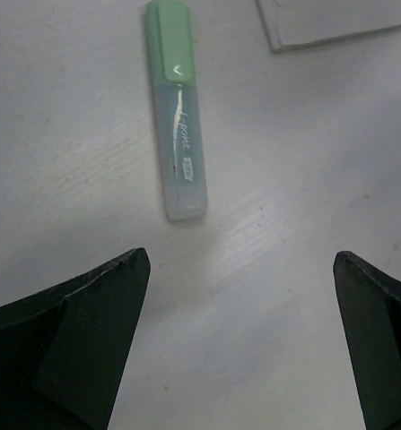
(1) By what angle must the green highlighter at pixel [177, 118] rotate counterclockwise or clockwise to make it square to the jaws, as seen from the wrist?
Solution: turn it 8 deg CW
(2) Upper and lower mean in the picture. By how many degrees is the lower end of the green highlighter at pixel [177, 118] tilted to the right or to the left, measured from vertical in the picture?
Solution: 7 deg right
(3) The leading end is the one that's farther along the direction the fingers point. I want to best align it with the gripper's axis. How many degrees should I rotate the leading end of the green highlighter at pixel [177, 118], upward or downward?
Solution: turn it 47 deg down
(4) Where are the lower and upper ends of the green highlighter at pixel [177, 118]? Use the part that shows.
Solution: [190, 218] and [163, 0]
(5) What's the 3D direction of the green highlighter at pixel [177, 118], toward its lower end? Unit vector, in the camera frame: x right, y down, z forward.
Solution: [0.12, 0.99, 0.11]
